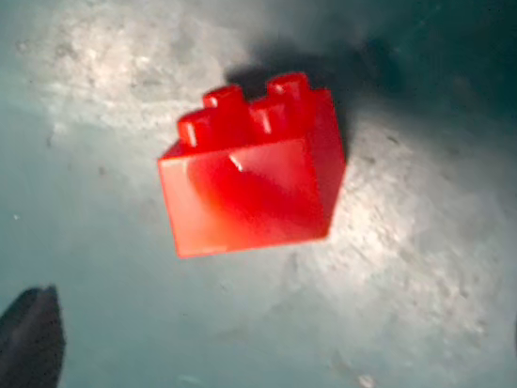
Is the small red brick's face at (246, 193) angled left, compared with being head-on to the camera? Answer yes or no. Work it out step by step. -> Normal (right, down, forward): (-0.16, 0.45, -0.88)
Result: Yes
